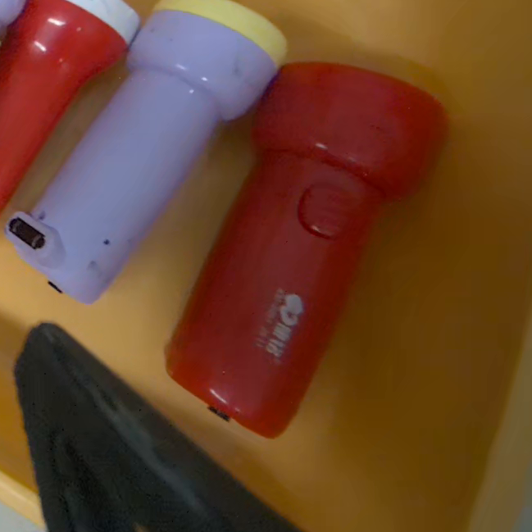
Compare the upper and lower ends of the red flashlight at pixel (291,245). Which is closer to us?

Lower

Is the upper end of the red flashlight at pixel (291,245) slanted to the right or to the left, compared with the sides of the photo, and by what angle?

Right by 23 degrees

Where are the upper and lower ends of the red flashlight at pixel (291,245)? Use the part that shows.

(365,70) and (220,414)

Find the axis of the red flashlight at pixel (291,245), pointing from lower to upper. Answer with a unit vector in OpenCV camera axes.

x=0.40, y=-0.91, z=0.13

